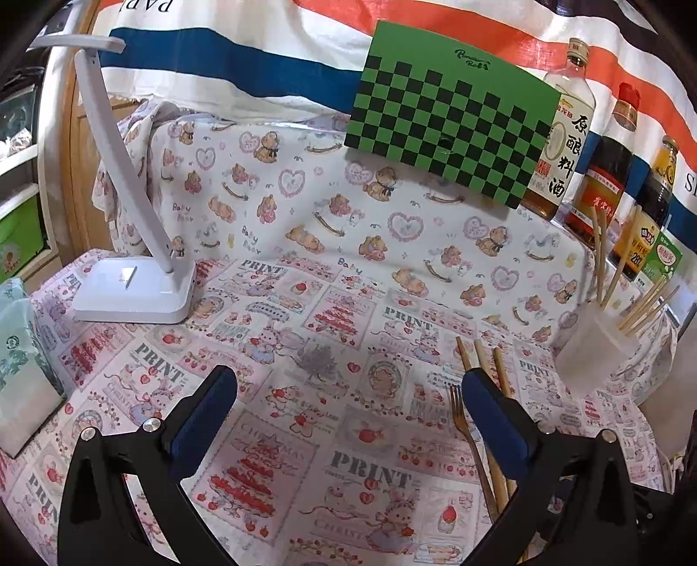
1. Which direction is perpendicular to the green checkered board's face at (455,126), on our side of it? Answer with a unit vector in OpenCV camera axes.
(-0.24, 0.56, -0.79)
